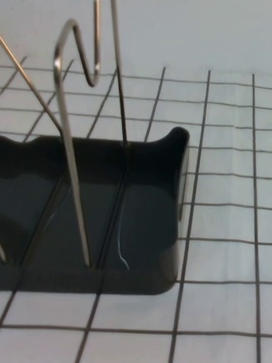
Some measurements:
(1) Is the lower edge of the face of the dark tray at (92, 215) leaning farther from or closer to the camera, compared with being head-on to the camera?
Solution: Closer.
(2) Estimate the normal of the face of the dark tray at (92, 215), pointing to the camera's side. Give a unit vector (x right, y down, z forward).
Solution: [-0.05, -0.80, -0.60]
